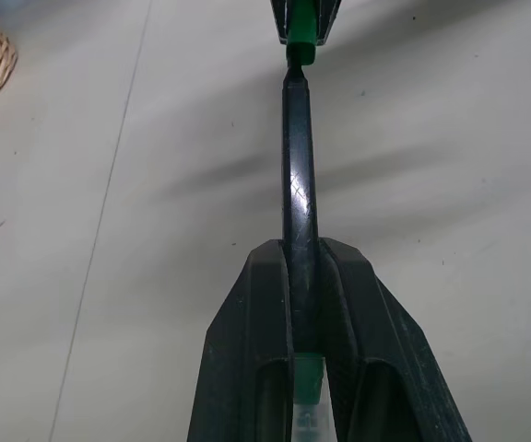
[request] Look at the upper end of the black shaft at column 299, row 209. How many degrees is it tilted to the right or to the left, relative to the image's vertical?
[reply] To the left by 2°.
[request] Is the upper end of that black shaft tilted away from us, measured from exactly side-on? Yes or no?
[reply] Yes.
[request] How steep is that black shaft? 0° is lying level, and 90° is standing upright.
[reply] 5°.
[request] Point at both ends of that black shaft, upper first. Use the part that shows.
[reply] column 294, row 65 and column 304, row 351
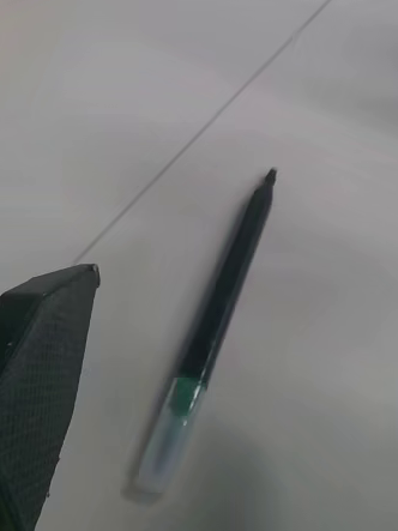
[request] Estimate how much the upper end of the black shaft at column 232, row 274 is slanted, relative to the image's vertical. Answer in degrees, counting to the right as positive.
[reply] 22
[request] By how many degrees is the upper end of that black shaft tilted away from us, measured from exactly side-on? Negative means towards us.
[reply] 36
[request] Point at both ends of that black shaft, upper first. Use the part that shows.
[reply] column 275, row 169 and column 189, row 380
